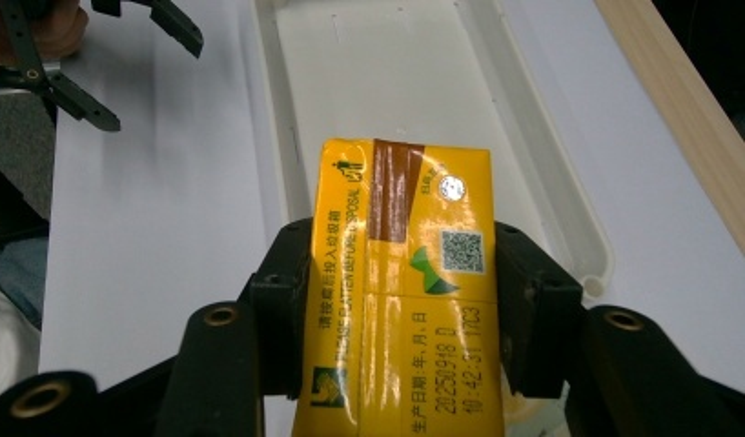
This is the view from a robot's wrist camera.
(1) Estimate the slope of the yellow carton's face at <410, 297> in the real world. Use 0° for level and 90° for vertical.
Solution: 3°
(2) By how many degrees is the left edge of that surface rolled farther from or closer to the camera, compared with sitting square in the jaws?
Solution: 1° farther from the camera
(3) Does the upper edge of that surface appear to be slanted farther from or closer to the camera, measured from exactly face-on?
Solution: farther from the camera
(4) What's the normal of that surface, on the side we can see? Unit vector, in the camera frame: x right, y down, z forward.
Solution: (0.03, -0.36, -0.93)
